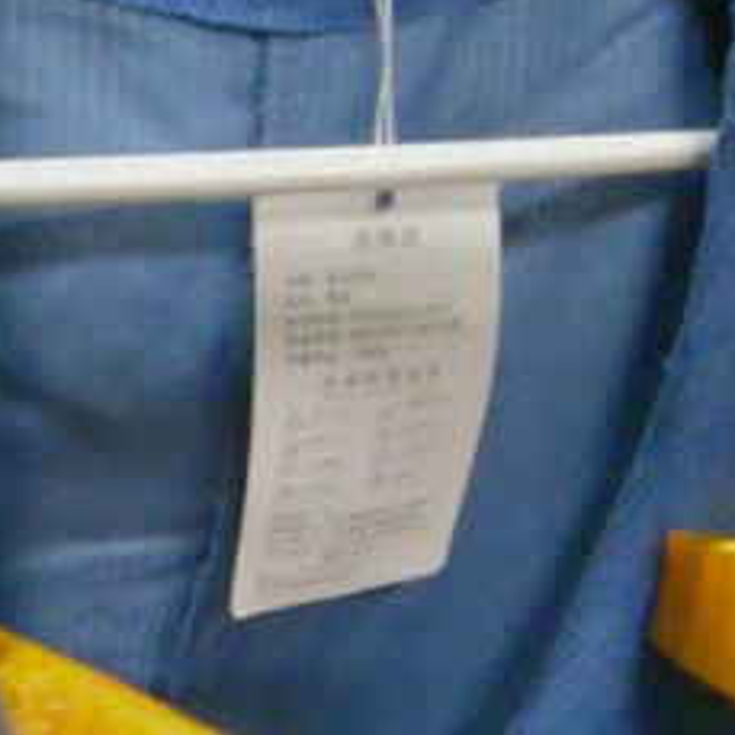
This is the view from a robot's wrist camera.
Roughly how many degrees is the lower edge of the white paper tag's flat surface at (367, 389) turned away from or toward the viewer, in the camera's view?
away from the viewer by 23°
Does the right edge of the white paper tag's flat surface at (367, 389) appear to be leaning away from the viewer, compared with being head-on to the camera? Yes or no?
yes
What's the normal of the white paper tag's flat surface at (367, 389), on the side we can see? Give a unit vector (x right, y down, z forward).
[0.43, 0.34, -0.84]
